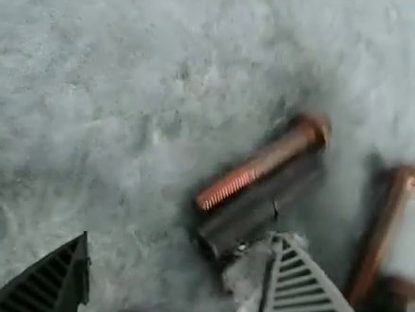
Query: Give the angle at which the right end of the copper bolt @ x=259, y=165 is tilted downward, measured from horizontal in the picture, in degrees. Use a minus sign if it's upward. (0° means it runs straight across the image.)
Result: -33
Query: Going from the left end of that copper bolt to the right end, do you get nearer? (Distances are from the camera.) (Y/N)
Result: N
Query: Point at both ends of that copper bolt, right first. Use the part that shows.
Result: x=329, y=121 and x=197, y=205
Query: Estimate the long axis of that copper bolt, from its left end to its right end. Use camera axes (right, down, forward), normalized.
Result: (0.77, -0.48, 0.43)
